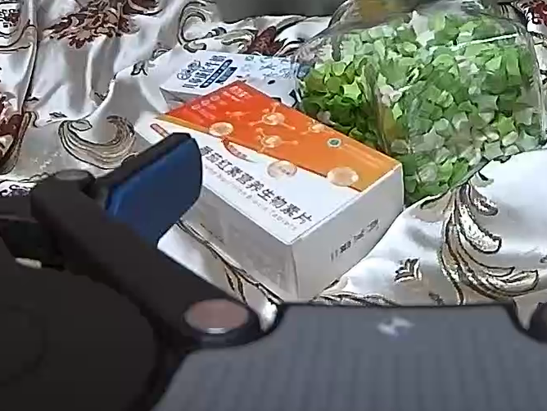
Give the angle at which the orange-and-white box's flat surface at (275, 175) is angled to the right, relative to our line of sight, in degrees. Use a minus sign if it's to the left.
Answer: -8
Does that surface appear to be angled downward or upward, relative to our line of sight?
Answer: Up.
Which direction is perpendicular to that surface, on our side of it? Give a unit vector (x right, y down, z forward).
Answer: x=-0.09, y=-0.74, z=-0.67
